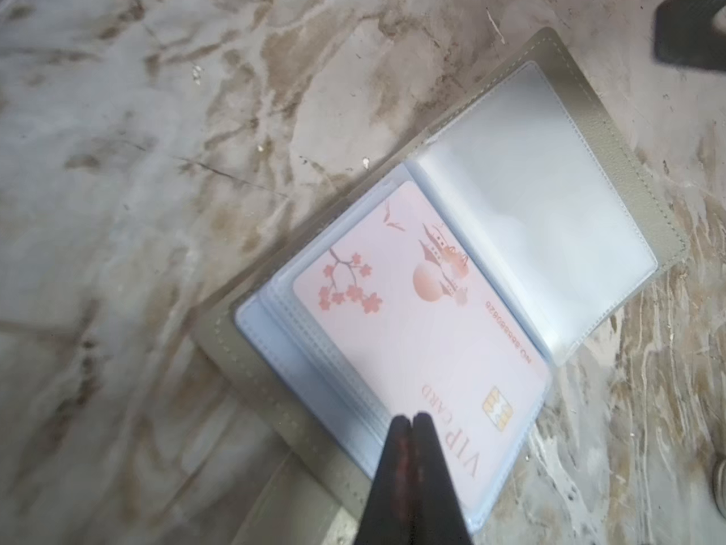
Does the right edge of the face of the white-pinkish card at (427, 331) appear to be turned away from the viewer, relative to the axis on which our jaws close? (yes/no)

yes

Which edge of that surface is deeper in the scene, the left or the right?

right

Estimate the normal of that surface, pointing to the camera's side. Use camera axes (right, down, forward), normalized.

(0.39, -0.13, -0.91)

